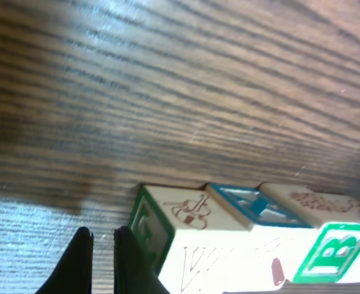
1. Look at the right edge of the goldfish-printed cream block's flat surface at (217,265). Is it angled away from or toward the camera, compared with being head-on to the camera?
away from the camera
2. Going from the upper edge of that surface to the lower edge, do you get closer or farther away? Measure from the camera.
farther away
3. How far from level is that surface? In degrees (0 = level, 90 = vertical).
3 degrees
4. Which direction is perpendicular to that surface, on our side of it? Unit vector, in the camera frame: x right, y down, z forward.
x=0.47, y=0.32, z=-0.82
